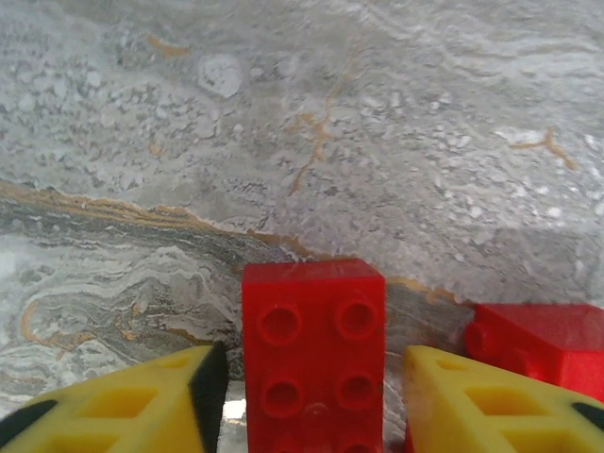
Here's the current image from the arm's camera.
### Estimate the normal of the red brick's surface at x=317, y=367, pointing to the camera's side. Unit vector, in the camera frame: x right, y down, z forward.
[0.09, 0.11, -0.99]

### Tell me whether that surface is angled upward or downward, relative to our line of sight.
Down.

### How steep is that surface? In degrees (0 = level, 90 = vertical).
1°.

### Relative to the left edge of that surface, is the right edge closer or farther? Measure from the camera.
Farther.

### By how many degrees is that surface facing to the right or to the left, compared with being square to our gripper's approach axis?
Right by 7°.

